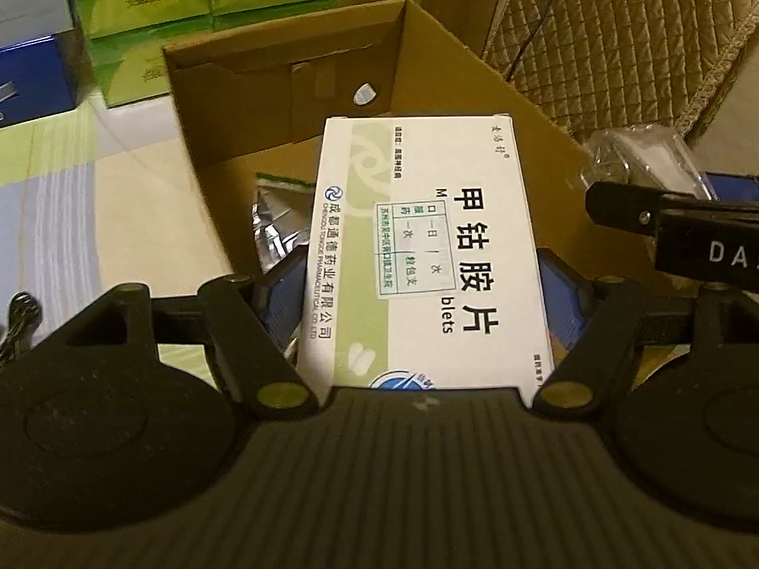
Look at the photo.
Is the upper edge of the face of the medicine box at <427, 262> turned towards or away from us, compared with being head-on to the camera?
Away
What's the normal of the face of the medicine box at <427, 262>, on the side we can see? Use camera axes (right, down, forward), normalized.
x=-0.06, y=-0.41, z=-0.91
